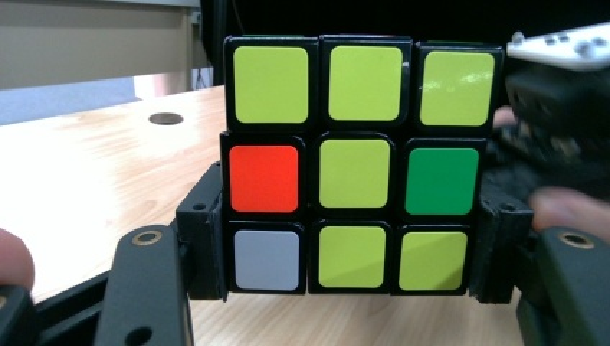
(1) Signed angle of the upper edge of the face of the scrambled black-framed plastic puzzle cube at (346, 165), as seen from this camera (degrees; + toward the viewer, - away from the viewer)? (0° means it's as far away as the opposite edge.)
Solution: 14
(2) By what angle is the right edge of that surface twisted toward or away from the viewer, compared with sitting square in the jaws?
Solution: 1 degree toward.
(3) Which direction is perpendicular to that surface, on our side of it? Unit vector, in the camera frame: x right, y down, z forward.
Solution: (-0.01, 0.26, -0.97)
